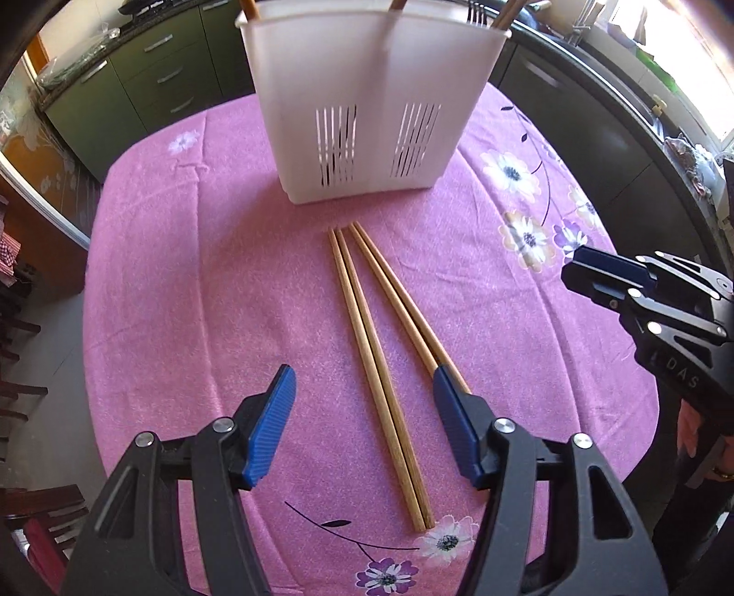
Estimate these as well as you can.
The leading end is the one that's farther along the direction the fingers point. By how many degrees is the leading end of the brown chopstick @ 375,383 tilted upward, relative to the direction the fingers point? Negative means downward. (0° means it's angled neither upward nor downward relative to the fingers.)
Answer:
59
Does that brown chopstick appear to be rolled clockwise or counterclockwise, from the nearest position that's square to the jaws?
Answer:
CCW
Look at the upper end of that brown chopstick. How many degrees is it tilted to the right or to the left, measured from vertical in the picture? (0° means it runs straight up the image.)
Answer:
left by 17°
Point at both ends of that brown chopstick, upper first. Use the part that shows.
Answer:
330,230 and 421,532
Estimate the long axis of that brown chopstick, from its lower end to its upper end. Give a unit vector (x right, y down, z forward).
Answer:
x=-0.28, y=-0.92, z=0.27
